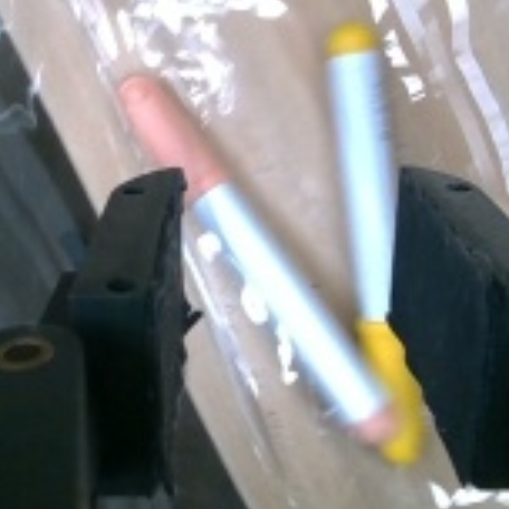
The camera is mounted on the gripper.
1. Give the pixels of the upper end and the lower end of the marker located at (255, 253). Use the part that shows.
(130, 77) and (387, 440)
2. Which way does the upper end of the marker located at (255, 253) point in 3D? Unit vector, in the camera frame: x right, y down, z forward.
[-0.58, -0.81, -0.05]
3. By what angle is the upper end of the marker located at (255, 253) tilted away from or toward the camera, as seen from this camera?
toward by 3°
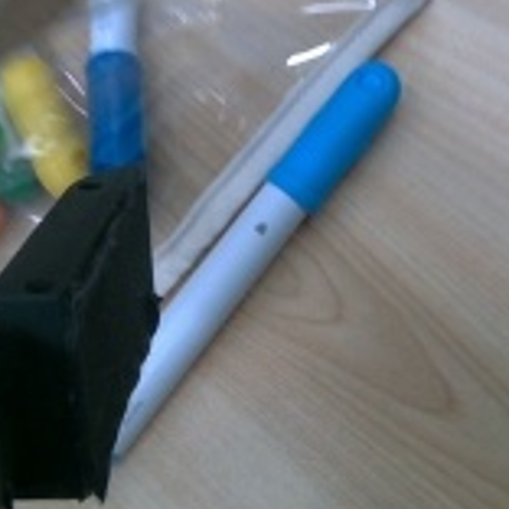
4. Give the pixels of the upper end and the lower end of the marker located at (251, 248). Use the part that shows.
(388, 66) and (104, 443)
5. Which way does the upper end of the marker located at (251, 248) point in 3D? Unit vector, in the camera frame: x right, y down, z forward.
[0.60, -0.80, 0.03]
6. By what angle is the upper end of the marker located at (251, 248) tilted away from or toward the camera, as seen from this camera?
away by 2°
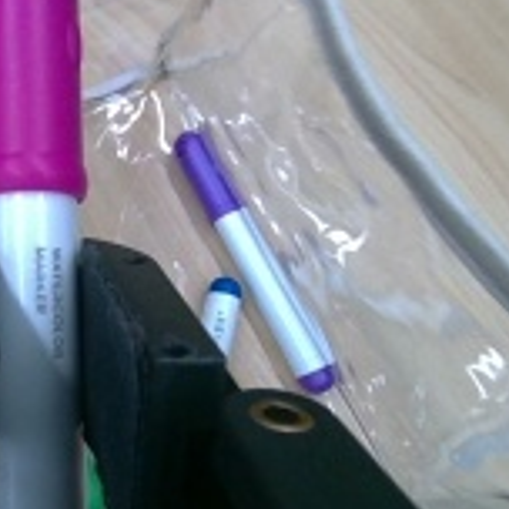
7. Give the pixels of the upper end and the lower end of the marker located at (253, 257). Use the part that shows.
(183, 134) and (326, 388)
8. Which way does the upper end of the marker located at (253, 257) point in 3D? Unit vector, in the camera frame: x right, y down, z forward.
[-0.46, -0.88, 0.11]
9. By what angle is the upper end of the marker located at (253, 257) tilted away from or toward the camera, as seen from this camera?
away by 6°
